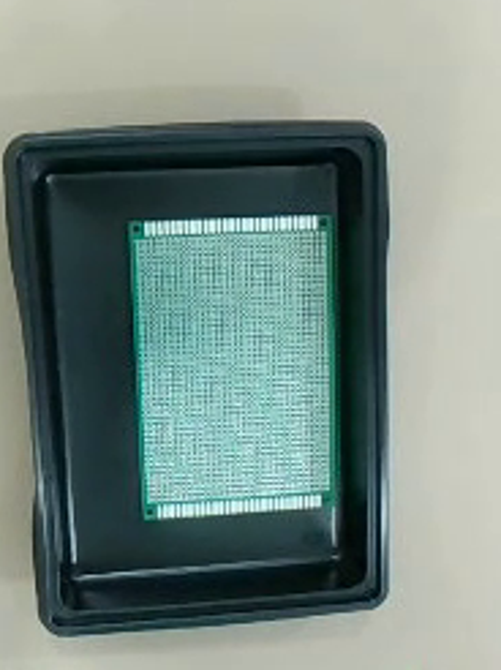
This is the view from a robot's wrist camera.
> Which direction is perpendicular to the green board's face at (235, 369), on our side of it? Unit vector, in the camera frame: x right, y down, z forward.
[0.18, 0.14, -0.97]
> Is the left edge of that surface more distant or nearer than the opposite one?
nearer
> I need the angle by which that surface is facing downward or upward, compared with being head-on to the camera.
10° down
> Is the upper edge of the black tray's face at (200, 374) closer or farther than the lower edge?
closer
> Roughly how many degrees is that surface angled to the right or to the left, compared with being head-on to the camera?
8° right
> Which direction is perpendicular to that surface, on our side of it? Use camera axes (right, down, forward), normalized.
[0.18, 0.14, -0.97]
